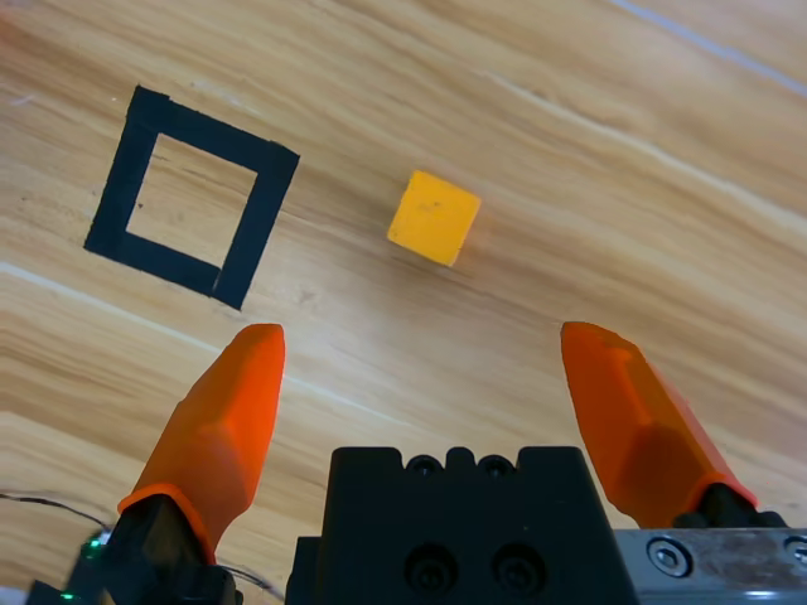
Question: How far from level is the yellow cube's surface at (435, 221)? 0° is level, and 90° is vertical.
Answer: 2 degrees

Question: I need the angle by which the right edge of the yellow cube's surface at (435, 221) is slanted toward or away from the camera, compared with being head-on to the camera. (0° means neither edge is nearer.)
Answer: Away from the camera by 5 degrees

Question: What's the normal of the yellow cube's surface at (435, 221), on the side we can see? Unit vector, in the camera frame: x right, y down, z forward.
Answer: (0.02, 0.16, -0.99)

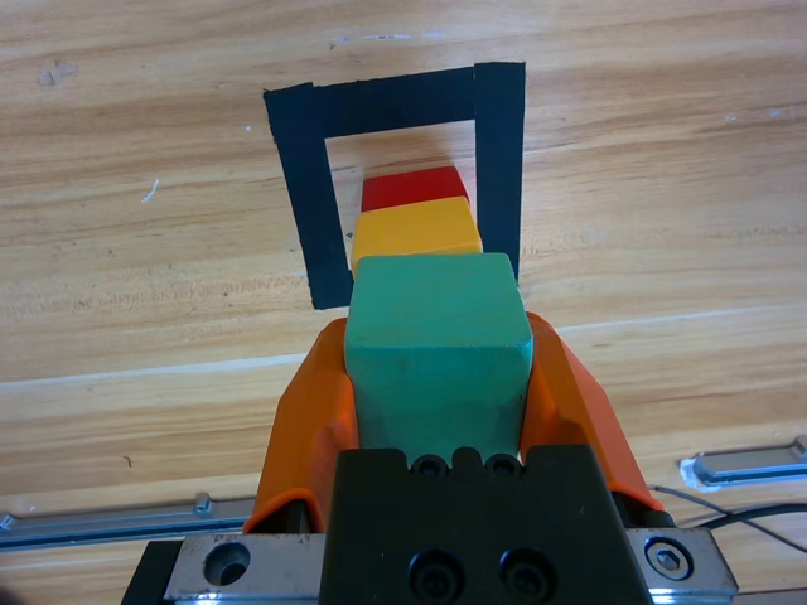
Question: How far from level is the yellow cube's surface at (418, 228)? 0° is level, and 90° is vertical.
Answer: 86 degrees

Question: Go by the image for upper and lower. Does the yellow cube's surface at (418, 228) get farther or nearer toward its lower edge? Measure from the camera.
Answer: Nearer

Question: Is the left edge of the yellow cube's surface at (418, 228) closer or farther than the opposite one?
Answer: Farther

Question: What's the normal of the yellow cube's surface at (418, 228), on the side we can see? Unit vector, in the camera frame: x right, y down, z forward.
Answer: (-0.16, -0.79, -0.59)

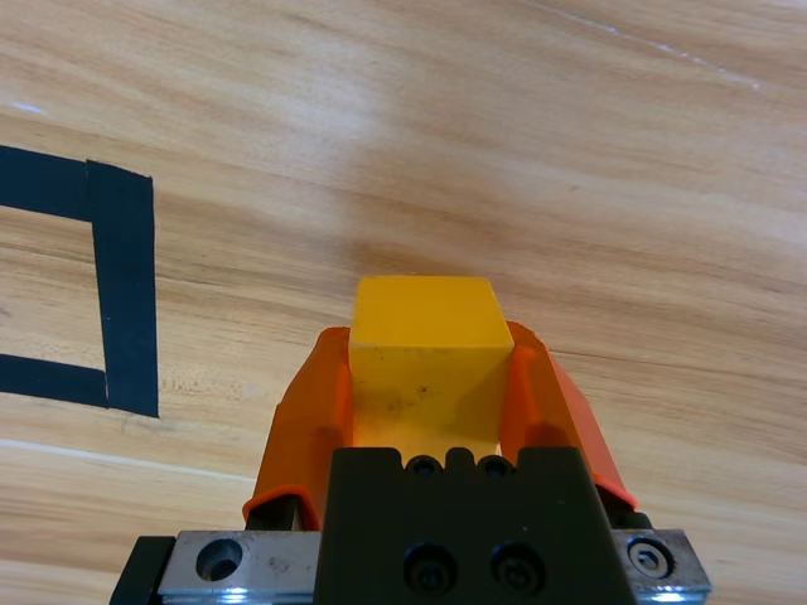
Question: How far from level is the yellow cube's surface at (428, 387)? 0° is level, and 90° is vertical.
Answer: 1 degree

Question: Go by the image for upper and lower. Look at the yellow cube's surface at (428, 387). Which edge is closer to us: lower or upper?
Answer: The upper edge

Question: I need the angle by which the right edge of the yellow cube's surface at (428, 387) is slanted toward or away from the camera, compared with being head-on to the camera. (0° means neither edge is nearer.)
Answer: Away from the camera by 4 degrees

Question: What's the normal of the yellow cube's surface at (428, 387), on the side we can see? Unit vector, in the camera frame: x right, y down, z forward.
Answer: (0.01, 0.52, -0.86)

